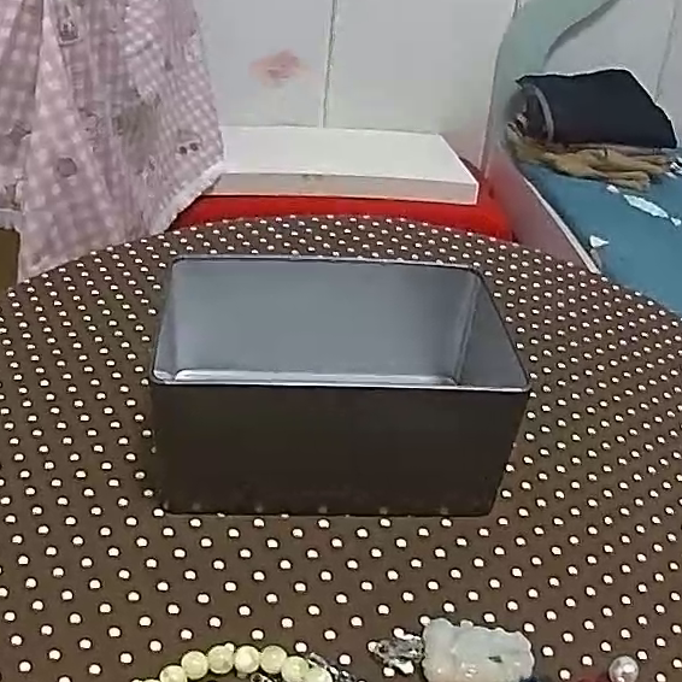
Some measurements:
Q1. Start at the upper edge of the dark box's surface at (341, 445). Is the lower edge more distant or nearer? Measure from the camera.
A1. more distant

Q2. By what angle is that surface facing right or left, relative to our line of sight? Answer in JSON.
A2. {"direction": "right", "degrees": 6}

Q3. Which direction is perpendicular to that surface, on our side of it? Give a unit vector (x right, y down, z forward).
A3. (0.08, 0.58, -0.81)

